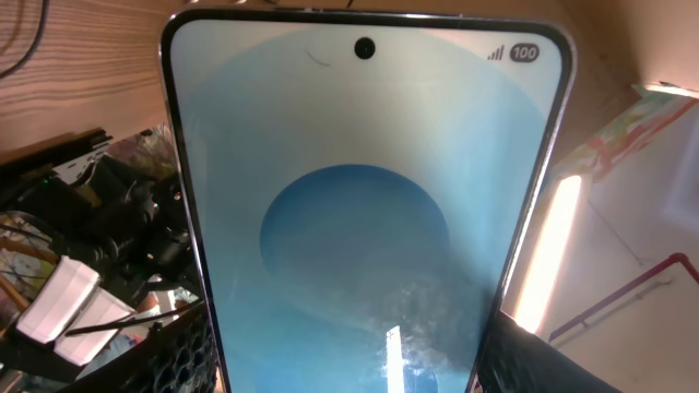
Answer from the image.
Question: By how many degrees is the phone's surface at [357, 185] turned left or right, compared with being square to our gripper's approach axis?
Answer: left by 1°

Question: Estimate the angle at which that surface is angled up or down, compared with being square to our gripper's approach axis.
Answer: up by 1°

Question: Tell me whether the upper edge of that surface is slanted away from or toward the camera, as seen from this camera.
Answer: toward the camera

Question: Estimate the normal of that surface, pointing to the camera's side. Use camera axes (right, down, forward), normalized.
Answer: x=-0.02, y=0.41, z=-0.91

